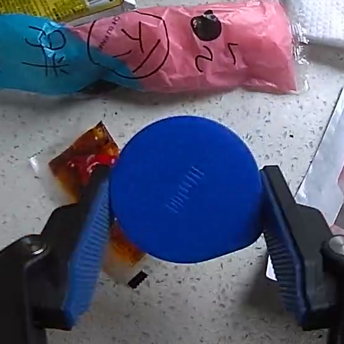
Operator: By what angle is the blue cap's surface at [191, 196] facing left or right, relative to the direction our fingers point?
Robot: Left by 3 deg.
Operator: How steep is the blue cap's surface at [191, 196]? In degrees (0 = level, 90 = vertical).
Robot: 9 deg.
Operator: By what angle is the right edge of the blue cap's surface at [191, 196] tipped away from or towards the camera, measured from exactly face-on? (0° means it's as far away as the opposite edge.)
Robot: 0 deg.
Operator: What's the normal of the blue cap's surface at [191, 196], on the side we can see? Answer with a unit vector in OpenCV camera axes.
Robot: x=-0.06, y=-0.06, z=-1.00
